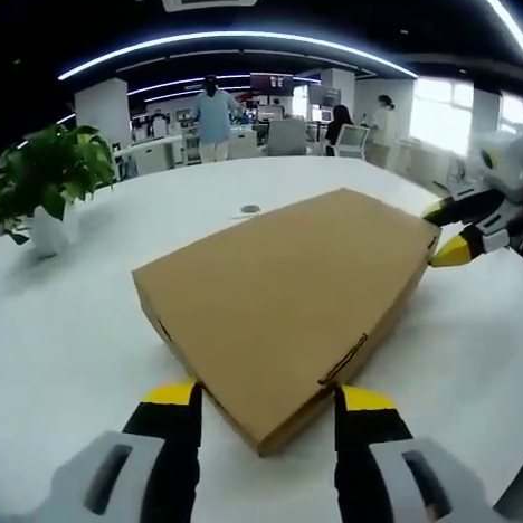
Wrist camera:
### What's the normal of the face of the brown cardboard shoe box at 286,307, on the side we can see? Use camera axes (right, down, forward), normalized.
(-0.01, -0.80, -0.60)

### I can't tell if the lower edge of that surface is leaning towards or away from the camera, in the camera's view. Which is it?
Towards

